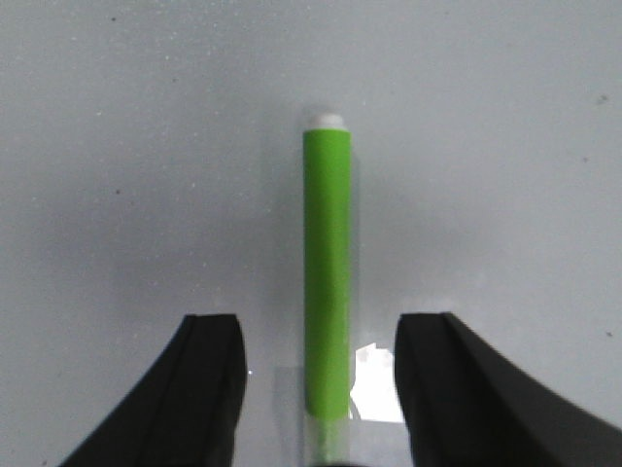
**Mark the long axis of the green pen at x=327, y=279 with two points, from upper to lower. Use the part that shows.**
x=327, y=114 and x=328, y=460

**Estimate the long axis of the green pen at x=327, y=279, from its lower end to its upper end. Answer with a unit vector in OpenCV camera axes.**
(0.00, -0.99, -0.11)

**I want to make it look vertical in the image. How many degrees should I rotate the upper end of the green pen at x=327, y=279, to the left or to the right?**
0 deg.

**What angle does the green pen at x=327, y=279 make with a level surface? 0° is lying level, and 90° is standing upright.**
4 deg.

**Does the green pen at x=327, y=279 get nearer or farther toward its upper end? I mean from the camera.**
Nearer.

